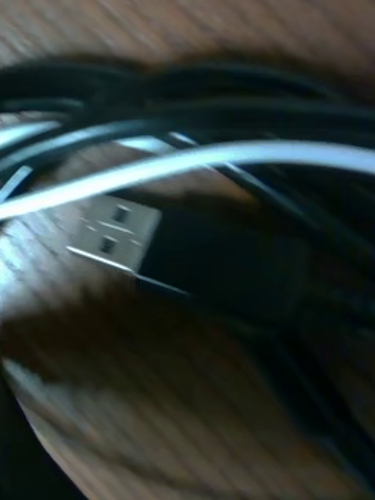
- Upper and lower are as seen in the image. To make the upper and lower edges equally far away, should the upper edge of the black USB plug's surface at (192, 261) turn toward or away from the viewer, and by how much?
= turn it 5° toward the viewer
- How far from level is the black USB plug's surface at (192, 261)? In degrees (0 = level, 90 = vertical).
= 23°
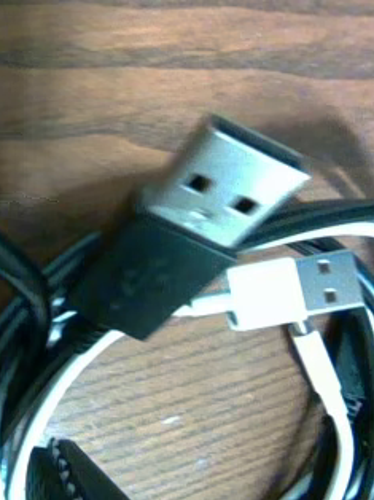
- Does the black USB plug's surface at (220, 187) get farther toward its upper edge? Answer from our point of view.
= no
